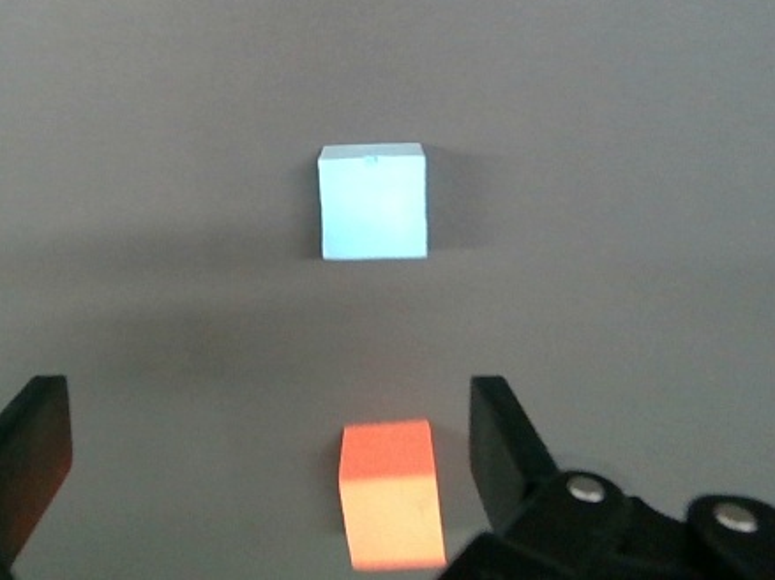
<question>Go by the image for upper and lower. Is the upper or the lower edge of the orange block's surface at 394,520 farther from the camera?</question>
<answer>the lower edge</answer>
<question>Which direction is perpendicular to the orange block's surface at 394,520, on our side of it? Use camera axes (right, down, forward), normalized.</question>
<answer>[0.02, 0.33, -0.94]</answer>
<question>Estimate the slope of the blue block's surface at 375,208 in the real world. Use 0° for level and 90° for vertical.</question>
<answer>2 degrees</answer>
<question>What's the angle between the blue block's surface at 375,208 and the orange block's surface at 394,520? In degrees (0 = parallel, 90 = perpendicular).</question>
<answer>3 degrees</answer>
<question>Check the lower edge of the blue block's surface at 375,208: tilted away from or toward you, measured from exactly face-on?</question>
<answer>away from me</answer>
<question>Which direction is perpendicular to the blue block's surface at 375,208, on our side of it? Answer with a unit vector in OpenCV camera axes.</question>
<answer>[0.02, 0.38, -0.92]</answer>
